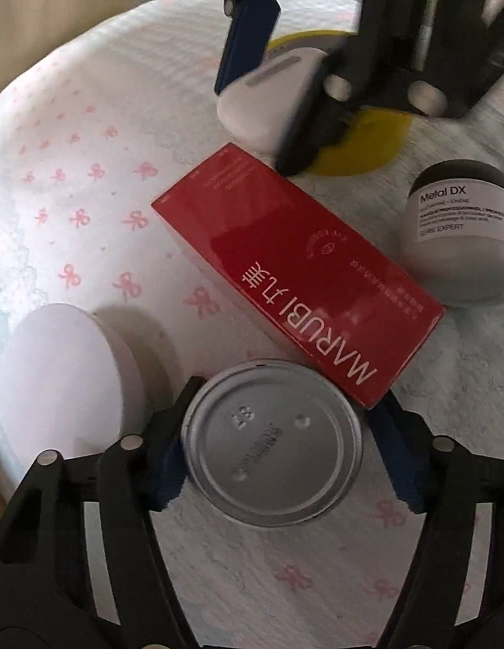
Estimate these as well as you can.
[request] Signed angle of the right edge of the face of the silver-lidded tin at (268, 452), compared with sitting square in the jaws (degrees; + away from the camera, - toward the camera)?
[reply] 5
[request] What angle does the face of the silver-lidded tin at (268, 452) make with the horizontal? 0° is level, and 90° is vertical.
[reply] 9°
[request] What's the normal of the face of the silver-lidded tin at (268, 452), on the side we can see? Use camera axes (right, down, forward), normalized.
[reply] [-0.02, -0.19, -0.98]
